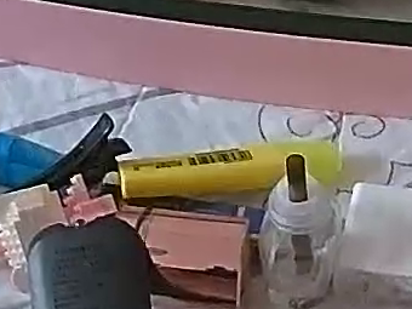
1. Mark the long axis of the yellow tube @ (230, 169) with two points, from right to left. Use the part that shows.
(340, 152) and (118, 183)
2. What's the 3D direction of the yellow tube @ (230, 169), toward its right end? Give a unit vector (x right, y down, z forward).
x=0.98, y=-0.14, z=0.17
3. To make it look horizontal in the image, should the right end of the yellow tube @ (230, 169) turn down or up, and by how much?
Turn it down by 8 degrees.
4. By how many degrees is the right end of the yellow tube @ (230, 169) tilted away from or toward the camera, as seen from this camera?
Away by 11 degrees.
